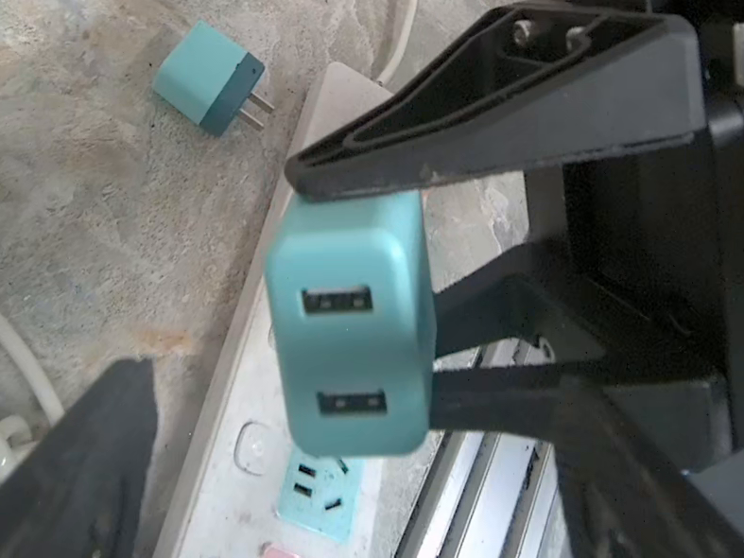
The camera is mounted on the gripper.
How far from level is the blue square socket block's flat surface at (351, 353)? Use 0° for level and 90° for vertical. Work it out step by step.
Normal (right, down, forward): x=-0.07, y=0.49, z=-0.87
Up: x=0.51, y=-0.24, z=-0.83
Result: 56°

